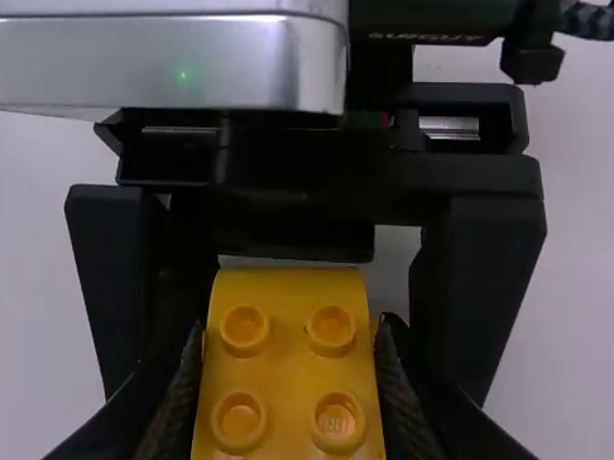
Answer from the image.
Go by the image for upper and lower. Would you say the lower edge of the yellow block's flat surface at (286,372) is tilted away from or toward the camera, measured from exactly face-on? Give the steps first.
Normal (right, down, forward): (0.01, -0.55, -0.84)
Result: toward
